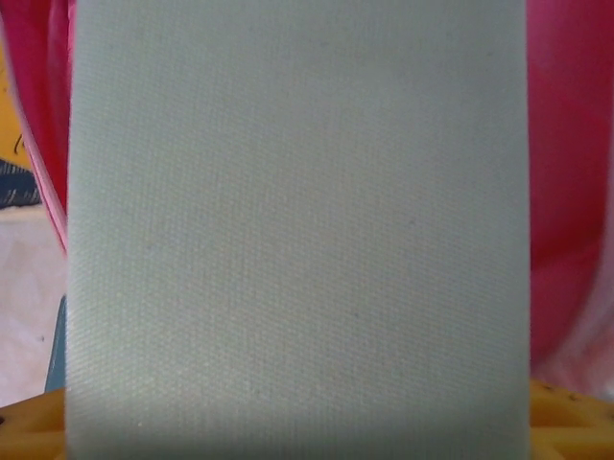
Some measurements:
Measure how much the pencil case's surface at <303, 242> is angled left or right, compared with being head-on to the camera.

0 deg.

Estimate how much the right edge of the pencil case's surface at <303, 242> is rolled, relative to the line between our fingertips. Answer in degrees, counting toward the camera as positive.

-2

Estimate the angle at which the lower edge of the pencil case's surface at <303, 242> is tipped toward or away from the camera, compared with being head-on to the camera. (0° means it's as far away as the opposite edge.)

4 deg toward the camera.

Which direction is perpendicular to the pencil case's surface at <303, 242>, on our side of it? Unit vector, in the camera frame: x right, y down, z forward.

(0.02, -0.11, -0.99)

